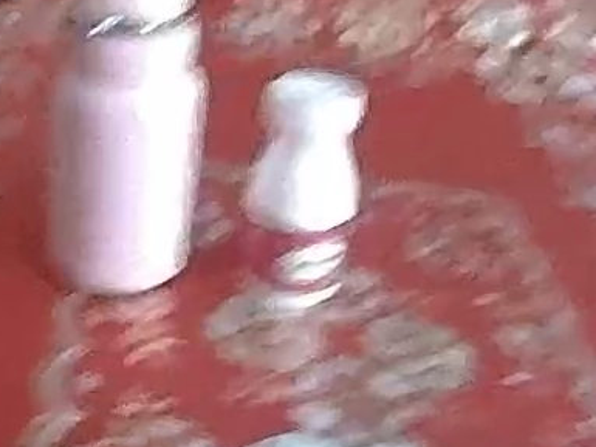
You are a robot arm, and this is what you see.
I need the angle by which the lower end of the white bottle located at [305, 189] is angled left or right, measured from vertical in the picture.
left by 4°

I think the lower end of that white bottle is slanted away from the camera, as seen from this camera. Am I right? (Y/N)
Y

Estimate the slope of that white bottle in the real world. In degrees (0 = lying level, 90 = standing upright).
80°

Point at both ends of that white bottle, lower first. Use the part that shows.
[295, 309] and [312, 71]

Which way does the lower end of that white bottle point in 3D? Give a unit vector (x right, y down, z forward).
x=-0.08, y=0.94, z=0.33

